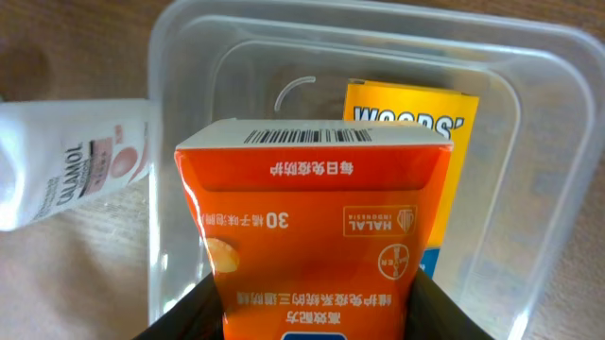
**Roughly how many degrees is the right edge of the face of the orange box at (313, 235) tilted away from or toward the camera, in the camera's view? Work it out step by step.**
Normal (right, down, forward): [-0.05, 0.17, -0.98]
Result: Toward the camera by 1 degree.

